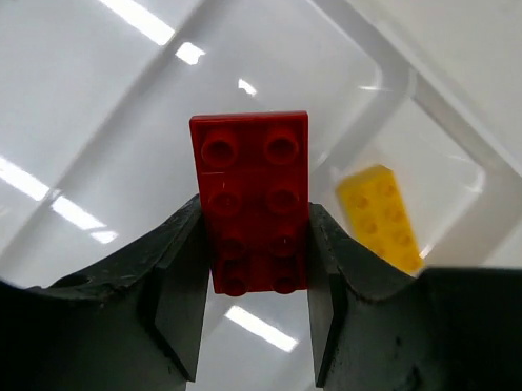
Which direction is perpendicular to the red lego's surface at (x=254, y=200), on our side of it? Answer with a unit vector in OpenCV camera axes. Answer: (0.03, 0.43, -0.90)
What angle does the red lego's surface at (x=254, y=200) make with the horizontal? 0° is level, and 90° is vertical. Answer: 12°
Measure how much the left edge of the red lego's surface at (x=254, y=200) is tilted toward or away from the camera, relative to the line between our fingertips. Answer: 4° toward
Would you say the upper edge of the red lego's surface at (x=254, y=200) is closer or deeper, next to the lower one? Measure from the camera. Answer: closer
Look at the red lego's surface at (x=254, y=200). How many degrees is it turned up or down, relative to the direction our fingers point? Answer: 30° up
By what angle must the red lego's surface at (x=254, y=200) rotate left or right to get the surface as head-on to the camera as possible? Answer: turn it 1° left
